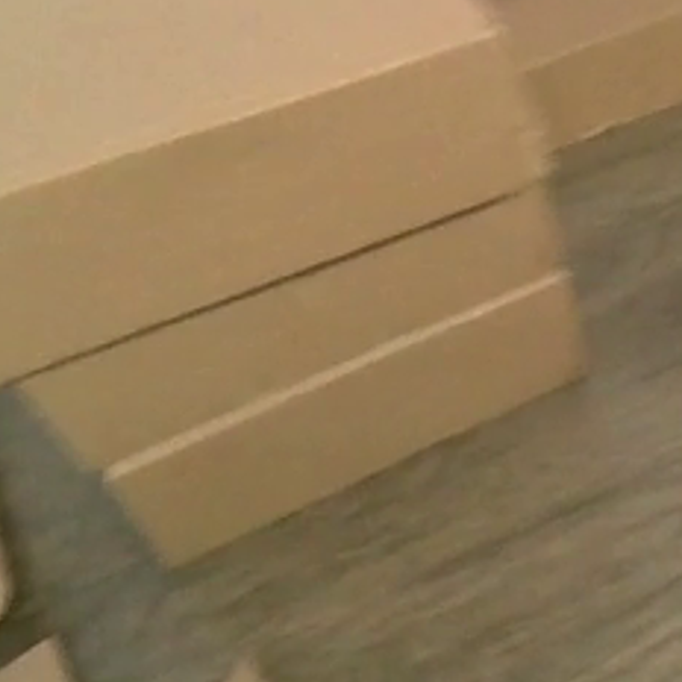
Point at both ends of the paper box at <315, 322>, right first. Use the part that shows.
<558, 224> and <44, 433>
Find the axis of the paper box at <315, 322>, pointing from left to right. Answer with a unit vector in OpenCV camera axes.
[0.91, -0.39, 0.11]
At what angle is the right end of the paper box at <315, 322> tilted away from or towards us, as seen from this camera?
away by 6 degrees
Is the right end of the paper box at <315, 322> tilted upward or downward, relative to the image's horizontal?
up
